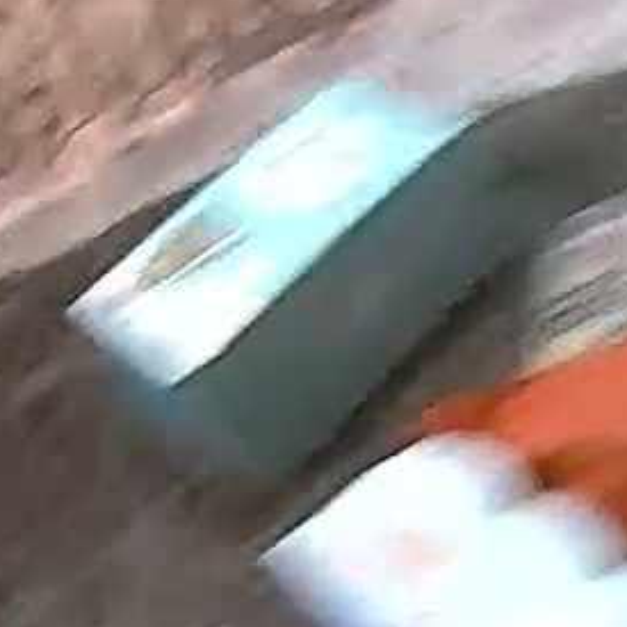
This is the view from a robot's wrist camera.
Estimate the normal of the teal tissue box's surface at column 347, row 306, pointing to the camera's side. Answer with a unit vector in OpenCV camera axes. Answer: [0.52, 0.22, -0.83]
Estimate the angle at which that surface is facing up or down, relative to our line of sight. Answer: 15 degrees down
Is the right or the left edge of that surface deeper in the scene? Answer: The right edge
